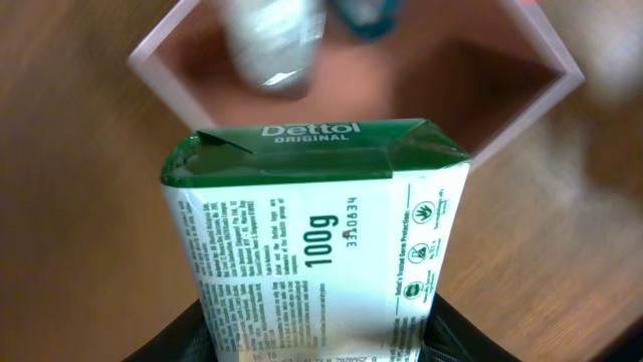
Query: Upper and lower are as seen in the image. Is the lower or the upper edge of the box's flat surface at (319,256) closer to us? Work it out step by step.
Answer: Normal (right, down, forward): x=0.06, y=0.47, z=-0.88
Result: the upper edge
